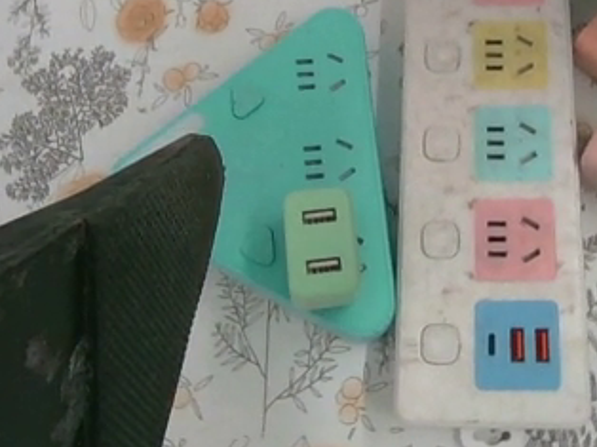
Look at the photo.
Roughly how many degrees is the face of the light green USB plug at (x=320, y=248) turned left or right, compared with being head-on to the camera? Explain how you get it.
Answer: Normal (right, down, forward): [-0.15, -0.17, -0.97]
Result: left by 7 deg
